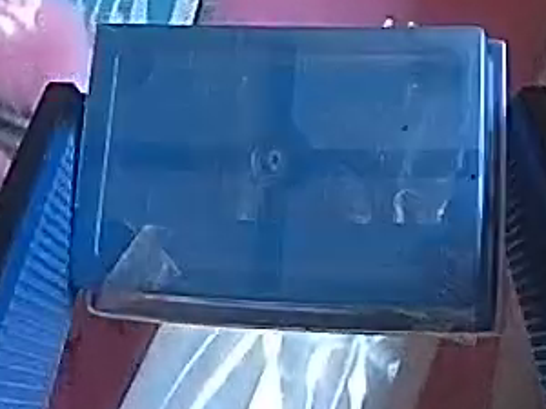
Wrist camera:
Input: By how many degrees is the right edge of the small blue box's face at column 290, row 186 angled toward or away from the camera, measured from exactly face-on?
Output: 3° toward
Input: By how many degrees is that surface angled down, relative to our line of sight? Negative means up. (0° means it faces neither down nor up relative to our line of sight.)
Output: -4
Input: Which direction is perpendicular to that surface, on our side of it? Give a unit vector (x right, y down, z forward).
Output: [-0.07, -0.06, -1.00]
